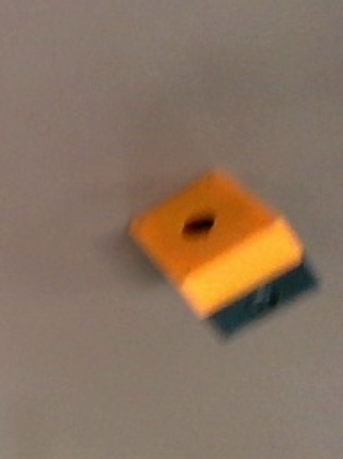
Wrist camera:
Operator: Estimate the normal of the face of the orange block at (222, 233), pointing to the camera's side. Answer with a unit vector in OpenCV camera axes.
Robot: (-0.41, -0.61, -0.67)
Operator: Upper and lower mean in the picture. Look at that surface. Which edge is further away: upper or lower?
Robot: upper
